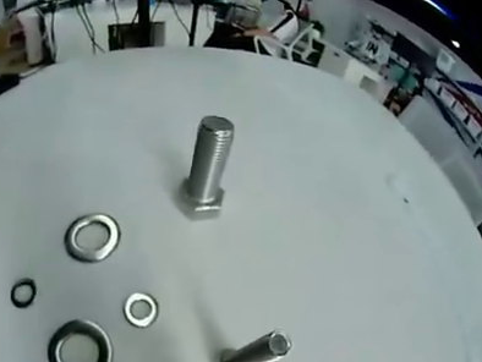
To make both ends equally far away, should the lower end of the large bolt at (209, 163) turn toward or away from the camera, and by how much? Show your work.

Ends: lower (200, 212); upper (217, 116)
Axis, upper to lower (right, down, forward): (-0.25, 0.73, 0.63)
Result: turn it toward the camera by 39 degrees

